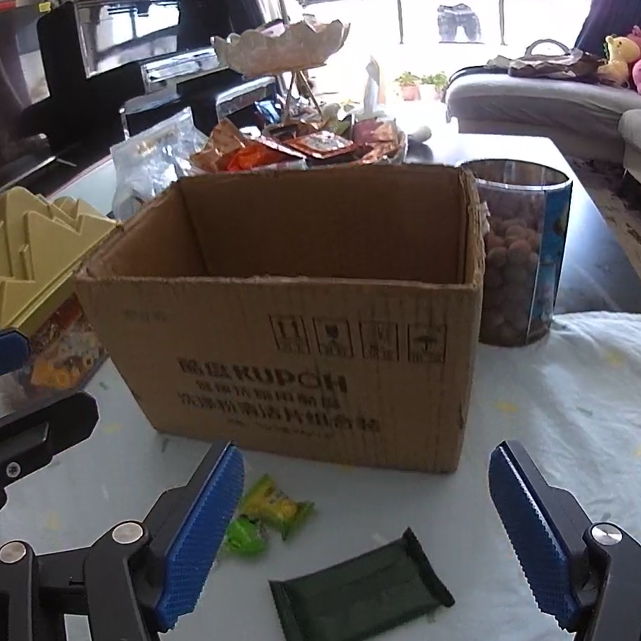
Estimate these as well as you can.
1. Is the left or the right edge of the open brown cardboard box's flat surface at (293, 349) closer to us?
The right edge.
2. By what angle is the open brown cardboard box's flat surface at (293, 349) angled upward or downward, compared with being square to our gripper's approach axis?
28 deg downward.
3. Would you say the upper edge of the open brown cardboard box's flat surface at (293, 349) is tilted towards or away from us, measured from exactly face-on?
Towards us.
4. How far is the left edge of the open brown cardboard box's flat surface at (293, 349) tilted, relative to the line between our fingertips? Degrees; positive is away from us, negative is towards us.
11
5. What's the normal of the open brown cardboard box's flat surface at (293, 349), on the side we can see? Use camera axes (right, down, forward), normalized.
x=-0.26, y=0.65, z=-0.71
